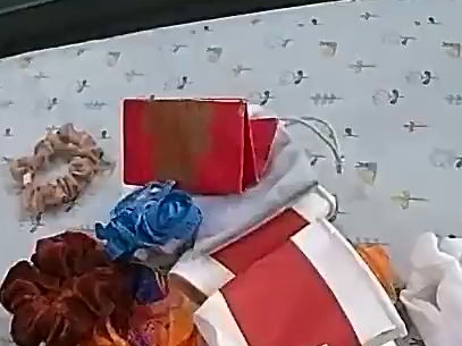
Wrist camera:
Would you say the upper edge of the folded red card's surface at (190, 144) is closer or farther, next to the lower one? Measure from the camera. Closer
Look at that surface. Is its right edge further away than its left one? No
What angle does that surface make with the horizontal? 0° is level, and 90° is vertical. 52 degrees
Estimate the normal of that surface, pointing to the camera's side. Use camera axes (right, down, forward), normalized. (-0.54, 0.15, -0.83)
